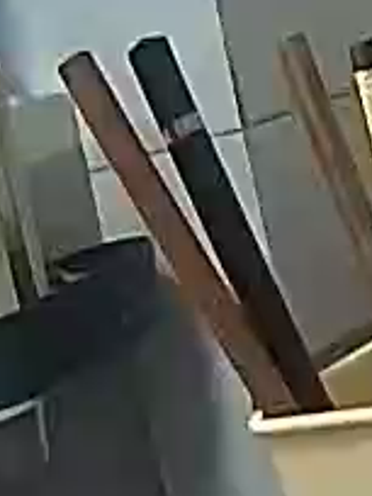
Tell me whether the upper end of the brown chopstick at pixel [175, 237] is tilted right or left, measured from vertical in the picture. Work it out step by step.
Ends: upper [69, 54]; lower [286, 420]
Result: Left.

